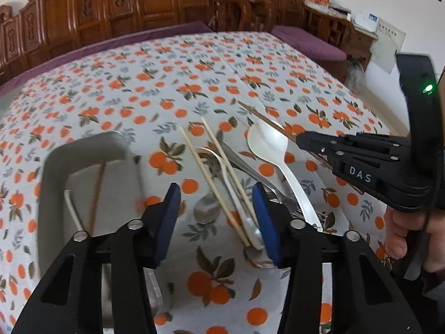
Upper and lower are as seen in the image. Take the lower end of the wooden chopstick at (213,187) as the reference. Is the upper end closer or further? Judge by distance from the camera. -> Further
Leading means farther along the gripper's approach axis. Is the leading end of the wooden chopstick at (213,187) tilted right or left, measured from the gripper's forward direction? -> Left
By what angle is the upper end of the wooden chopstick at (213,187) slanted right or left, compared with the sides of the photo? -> Left by 29°
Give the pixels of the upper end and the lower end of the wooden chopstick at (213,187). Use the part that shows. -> (180,126) and (248,246)
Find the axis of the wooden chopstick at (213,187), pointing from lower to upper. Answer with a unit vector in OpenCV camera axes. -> x=-0.47, y=-0.76, z=0.45
